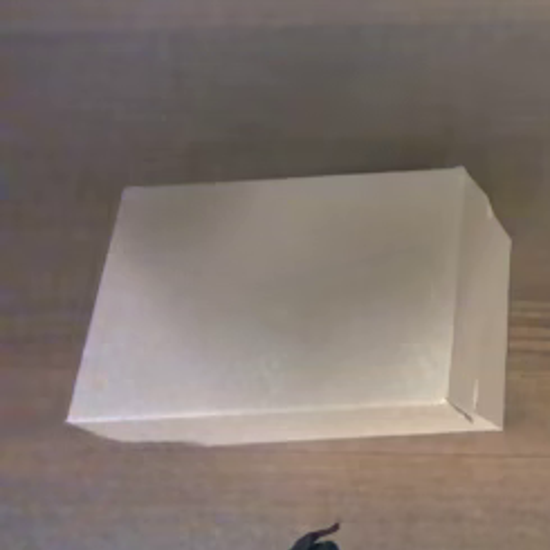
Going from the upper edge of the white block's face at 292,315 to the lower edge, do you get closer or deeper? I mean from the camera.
Closer.
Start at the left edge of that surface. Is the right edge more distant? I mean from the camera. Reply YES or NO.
NO
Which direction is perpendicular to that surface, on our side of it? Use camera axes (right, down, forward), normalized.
(-0.51, -0.37, -0.77)
